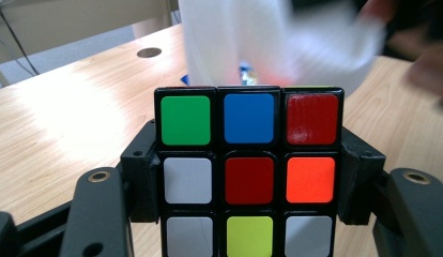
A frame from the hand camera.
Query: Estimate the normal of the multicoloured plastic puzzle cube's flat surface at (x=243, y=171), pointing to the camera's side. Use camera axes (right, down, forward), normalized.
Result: [-0.01, 0.07, -1.00]
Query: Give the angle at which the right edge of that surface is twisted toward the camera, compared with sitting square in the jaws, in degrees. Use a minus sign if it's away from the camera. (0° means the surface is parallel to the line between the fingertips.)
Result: 2
